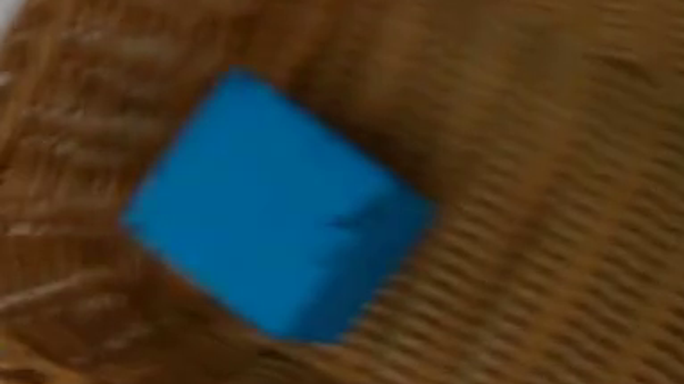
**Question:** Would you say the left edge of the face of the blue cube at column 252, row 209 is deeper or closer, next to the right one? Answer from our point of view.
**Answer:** deeper

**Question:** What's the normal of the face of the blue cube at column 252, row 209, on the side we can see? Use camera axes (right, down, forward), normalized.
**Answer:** [-0.28, -0.21, -0.94]

